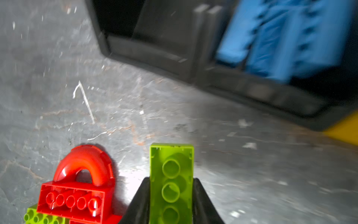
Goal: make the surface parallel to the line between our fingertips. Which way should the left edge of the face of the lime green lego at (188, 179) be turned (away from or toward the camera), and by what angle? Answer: turn it 2 degrees toward the camera
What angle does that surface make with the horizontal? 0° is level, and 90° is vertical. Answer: 10 degrees
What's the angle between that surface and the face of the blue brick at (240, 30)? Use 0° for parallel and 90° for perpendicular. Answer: 10 degrees
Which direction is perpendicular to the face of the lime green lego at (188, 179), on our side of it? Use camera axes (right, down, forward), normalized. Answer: x=0.03, y=-0.16, z=-0.99
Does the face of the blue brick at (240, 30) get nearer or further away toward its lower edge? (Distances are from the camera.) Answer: nearer
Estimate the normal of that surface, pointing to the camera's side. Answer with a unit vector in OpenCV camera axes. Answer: x=-0.14, y=-0.09, z=-0.99
